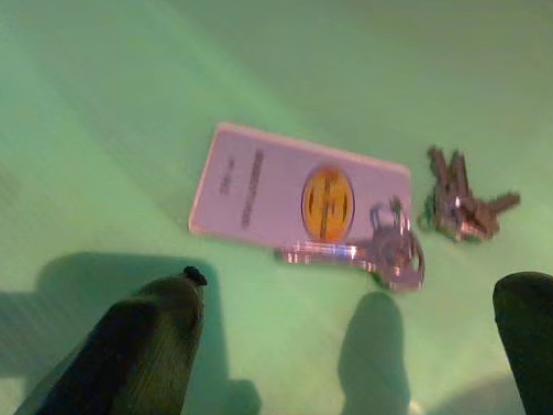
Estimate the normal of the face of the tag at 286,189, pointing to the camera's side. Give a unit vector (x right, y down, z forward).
x=0.19, y=-0.57, z=-0.80
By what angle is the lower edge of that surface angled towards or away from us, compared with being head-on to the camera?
38 deg towards
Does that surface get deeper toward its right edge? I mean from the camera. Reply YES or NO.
YES
